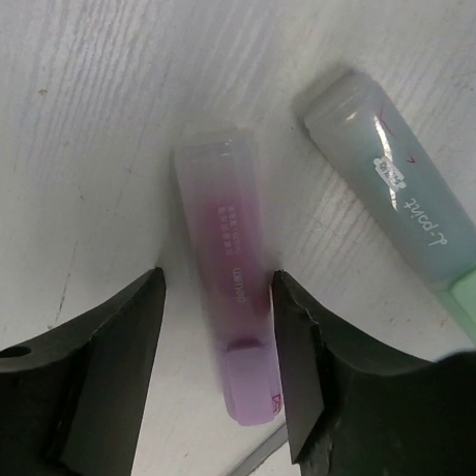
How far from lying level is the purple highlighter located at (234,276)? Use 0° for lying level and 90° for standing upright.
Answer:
5°
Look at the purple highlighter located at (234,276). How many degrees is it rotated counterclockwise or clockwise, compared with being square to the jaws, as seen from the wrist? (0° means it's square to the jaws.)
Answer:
11° counterclockwise
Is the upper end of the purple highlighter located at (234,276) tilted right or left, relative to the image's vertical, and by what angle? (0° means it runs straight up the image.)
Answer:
10° left
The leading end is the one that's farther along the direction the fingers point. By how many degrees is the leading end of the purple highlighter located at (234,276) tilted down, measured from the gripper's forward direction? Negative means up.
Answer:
-61
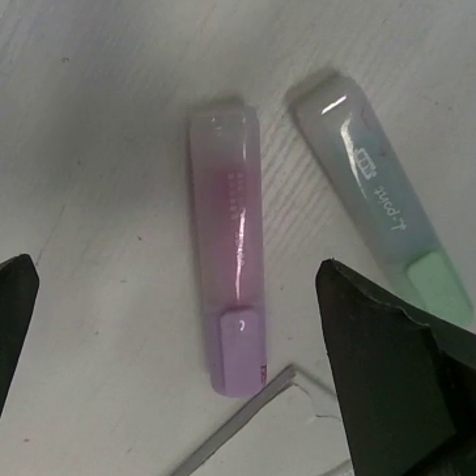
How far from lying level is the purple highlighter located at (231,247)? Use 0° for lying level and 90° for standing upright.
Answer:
6°
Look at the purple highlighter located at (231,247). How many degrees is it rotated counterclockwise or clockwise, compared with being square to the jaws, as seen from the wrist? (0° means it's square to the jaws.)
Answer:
5° counterclockwise
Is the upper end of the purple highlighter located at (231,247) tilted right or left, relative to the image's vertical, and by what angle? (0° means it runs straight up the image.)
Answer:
3° left
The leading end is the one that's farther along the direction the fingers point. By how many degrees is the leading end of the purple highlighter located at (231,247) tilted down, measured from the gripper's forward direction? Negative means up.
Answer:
-56
